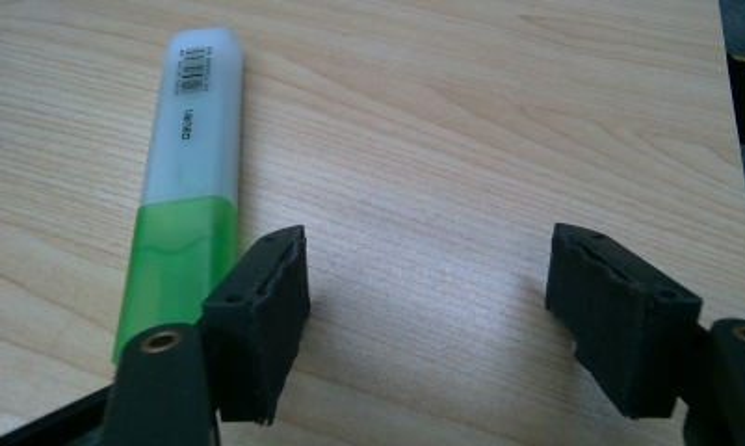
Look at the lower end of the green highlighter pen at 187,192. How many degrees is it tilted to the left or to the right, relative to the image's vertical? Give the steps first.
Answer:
Ends: lower 164,360; upper 211,24
Result: 8 degrees left
